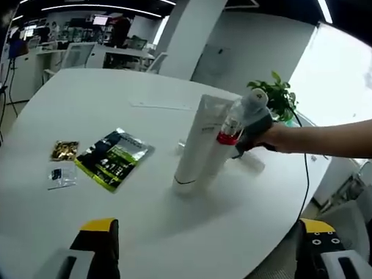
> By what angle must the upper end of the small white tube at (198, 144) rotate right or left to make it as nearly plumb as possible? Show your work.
Ends: upper (219, 95); lower (179, 193)
Axis, lower to upper (right, down, forward): x=0.29, y=-0.82, z=-0.49
Up: x=0.31, y=-0.80, z=-0.51
Result: turn it right by 1 degree
